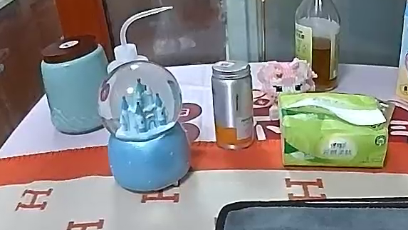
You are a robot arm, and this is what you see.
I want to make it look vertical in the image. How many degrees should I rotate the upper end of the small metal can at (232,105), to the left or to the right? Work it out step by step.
Ends: upper (228,61); lower (235,149)
Result: turn it right by 5 degrees
